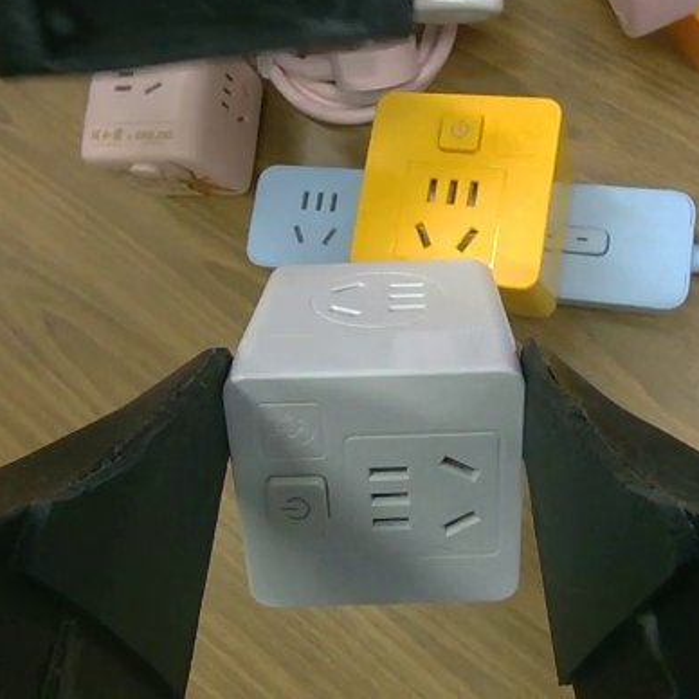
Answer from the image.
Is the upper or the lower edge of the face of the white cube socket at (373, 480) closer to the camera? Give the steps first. Normal (right, down, forward): (-0.08, 0.38, -0.92)
Result: The upper edge
